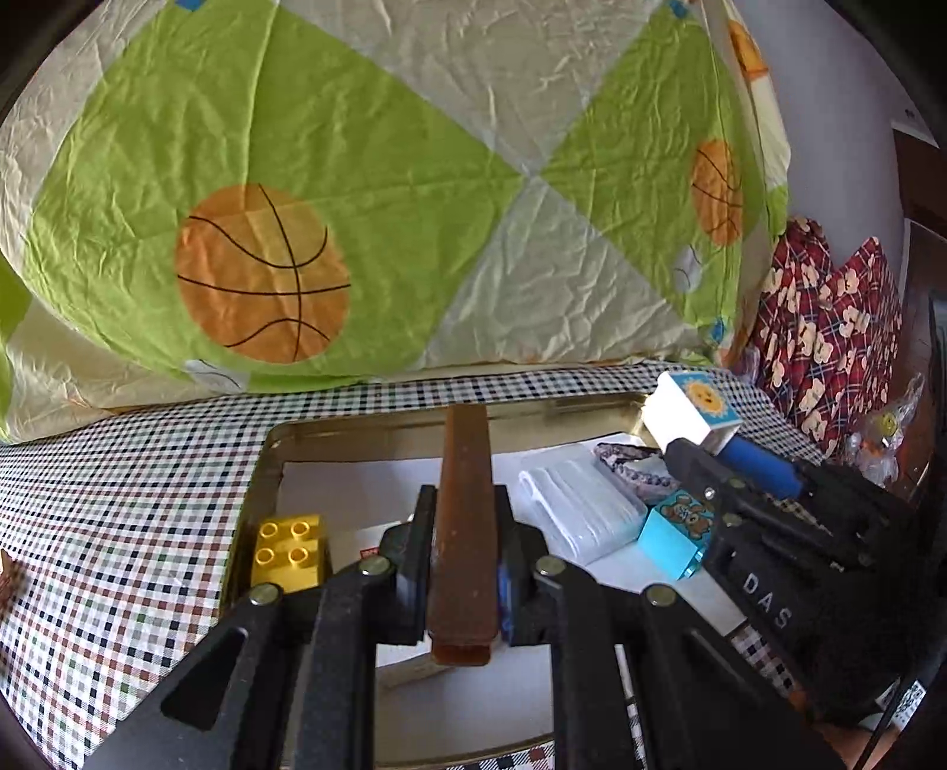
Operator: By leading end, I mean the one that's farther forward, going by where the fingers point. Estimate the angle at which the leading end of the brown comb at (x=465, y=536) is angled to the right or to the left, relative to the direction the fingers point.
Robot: 1 degree right.
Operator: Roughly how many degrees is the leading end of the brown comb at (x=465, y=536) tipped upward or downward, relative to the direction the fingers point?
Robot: 17 degrees up.
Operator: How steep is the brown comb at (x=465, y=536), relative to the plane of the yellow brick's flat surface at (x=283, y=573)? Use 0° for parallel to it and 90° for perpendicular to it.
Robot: 2 degrees.
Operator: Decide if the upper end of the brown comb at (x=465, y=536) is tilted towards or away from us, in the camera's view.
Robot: Away.
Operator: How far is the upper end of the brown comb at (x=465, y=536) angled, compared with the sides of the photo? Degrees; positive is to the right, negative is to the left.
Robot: 1
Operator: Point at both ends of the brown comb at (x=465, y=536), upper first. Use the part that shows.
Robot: (x=466, y=404) and (x=463, y=665)
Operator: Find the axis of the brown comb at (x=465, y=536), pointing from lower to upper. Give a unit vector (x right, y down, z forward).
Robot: [-0.01, -0.48, 0.88]
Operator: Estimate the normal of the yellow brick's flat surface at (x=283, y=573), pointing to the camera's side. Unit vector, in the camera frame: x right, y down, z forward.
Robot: [0.11, -0.89, -0.45]
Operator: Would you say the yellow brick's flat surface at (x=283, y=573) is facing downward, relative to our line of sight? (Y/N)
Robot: N
